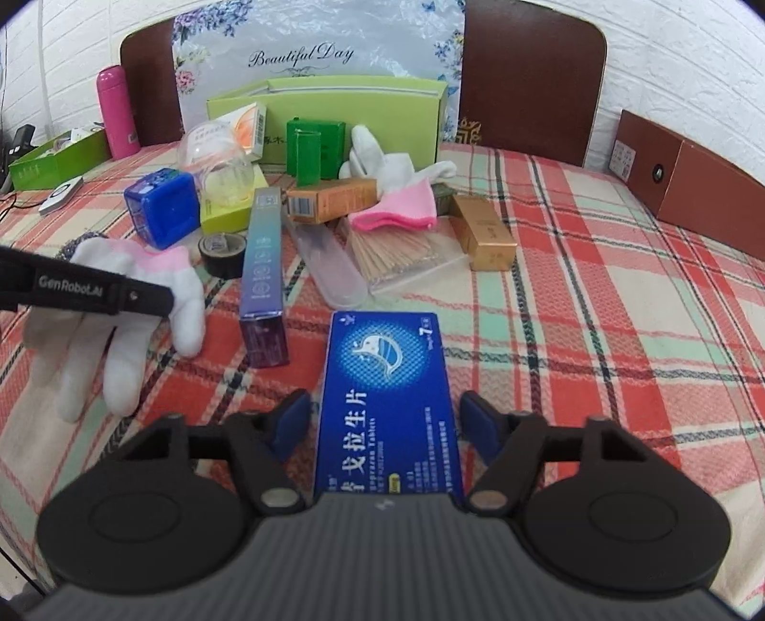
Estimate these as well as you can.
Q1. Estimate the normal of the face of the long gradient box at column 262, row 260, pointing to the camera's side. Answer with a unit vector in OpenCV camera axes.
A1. x=0.07, y=-0.72, z=-0.69

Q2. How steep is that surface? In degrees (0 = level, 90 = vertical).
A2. 2°

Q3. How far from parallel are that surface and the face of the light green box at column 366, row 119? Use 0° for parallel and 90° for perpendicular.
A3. 88°

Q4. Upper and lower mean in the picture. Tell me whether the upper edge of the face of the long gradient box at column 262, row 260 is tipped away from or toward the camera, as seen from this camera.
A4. Away from the camera

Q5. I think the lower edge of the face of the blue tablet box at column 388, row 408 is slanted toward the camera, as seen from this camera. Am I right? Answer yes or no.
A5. Yes

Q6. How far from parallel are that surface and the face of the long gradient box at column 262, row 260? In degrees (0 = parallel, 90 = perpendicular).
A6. 3°

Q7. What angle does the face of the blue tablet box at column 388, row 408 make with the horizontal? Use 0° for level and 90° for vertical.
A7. 2°

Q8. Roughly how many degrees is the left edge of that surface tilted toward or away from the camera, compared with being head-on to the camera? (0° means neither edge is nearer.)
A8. Toward the camera by 3°

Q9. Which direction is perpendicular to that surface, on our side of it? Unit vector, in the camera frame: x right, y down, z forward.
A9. x=0.03, y=-0.74, z=-0.68

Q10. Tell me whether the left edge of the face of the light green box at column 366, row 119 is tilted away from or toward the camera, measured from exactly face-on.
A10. Away from the camera

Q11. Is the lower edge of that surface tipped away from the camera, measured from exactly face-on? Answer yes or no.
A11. Yes

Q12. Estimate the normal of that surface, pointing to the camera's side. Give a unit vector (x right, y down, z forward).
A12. x=-0.21, y=0.70, z=-0.69

